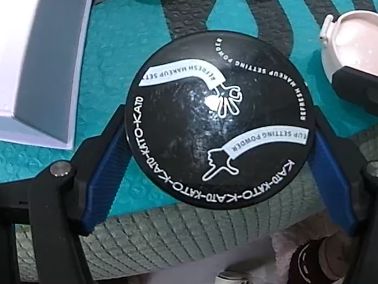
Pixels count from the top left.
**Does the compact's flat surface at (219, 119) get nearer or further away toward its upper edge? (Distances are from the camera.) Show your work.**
Normal (right, down, forward): [0.00, -0.19, -0.98]
Result: Further away.

